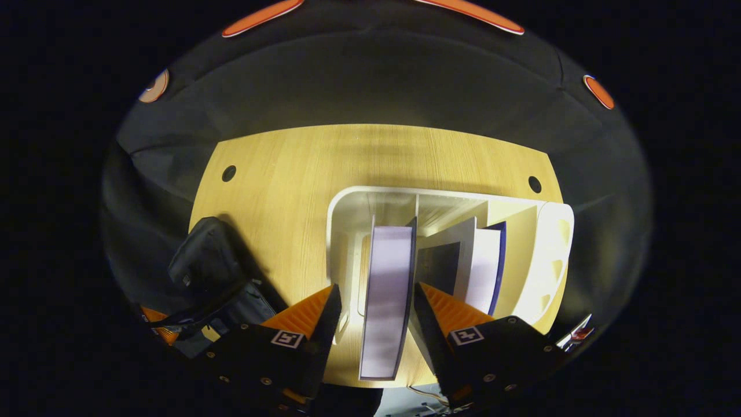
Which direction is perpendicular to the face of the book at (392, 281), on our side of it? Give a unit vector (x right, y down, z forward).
x=0.03, y=-0.25, z=-0.97
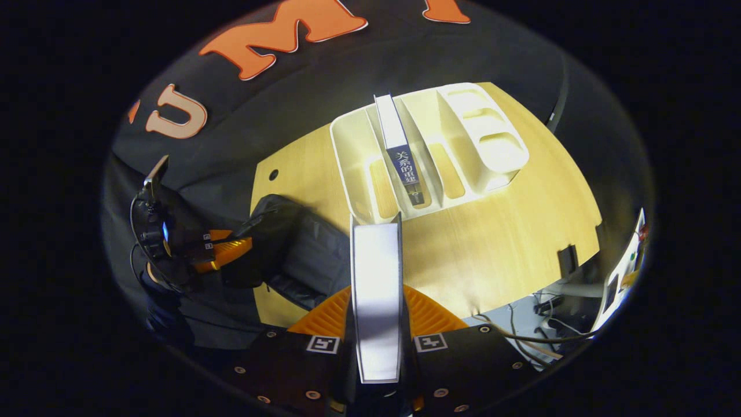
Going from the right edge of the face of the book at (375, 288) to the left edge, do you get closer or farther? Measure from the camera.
farther
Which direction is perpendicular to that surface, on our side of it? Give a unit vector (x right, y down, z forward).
x=-0.19, y=-0.27, z=-0.94
